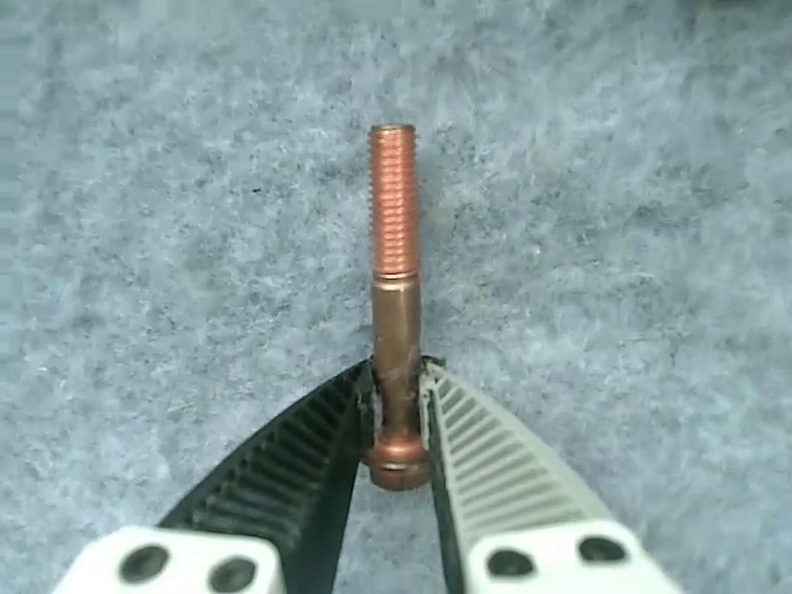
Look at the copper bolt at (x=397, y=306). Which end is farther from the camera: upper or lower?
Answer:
The lower end
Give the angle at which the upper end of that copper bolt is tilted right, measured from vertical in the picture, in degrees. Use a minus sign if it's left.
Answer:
-1
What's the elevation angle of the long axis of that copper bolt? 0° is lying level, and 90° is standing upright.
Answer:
1 deg
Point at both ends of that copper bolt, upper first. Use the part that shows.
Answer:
(x=393, y=125) and (x=400, y=490)
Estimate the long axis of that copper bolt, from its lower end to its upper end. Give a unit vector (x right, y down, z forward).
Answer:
[-0.02, -0.96, -0.26]
